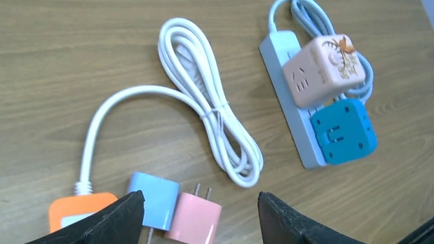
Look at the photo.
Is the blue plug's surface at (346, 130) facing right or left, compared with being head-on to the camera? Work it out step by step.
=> Normal (right, down, forward): (-0.80, 0.18, -0.58)
Result: Left
